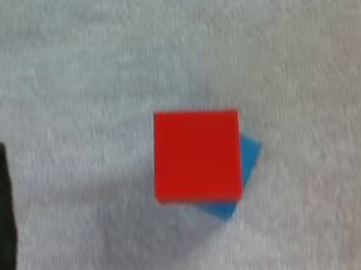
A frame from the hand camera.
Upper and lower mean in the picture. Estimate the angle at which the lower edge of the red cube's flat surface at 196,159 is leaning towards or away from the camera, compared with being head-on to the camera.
Towards the camera by 6 degrees

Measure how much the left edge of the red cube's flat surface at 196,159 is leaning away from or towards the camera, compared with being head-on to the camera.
Away from the camera by 2 degrees

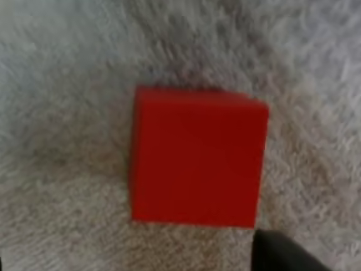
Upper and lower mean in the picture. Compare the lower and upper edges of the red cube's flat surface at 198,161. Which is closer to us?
The upper edge

